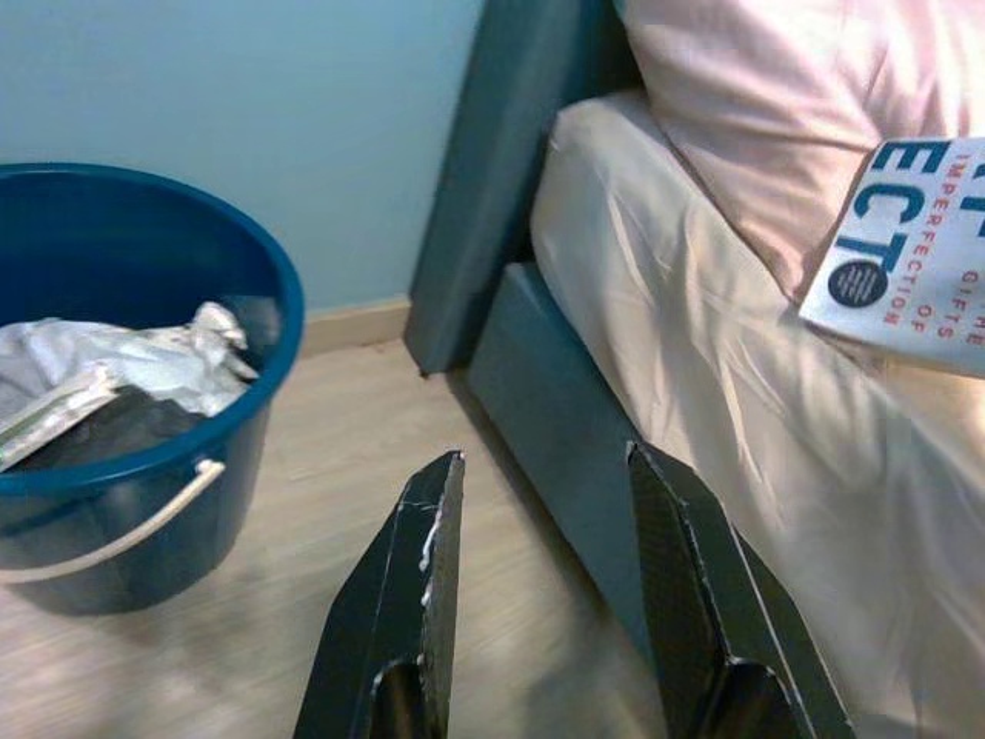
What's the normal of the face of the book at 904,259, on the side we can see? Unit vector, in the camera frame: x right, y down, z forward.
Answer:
[-0.59, -0.25, -0.77]
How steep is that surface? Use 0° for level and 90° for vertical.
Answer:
58 degrees.
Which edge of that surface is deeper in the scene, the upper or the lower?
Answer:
The upper edge.
